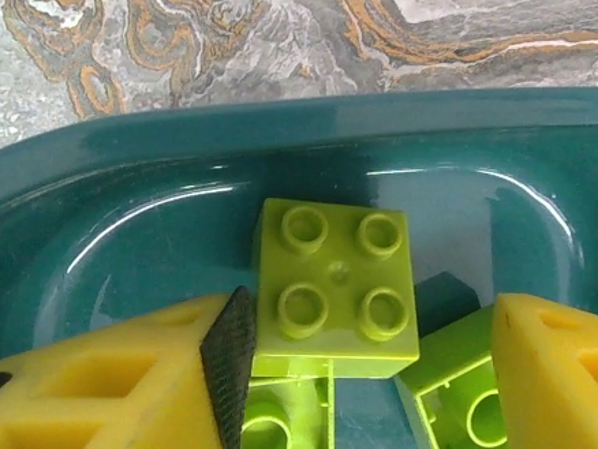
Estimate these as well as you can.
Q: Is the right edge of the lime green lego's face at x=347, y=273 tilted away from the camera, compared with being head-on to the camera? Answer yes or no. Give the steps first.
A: Normal (right, down, forward): (0.13, -0.22, -0.97)
Result: yes
